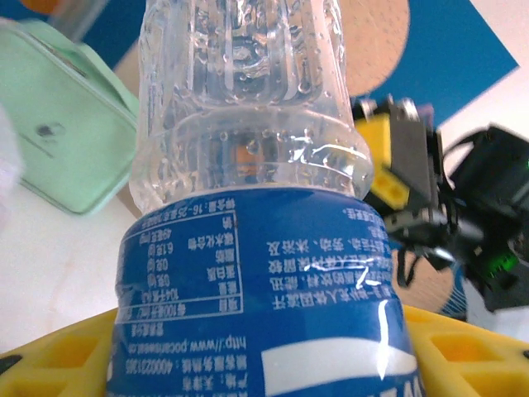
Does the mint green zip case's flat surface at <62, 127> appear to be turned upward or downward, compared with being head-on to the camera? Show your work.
Normal (right, down, forward): (0.04, 0.55, -0.83)
Result: Downward
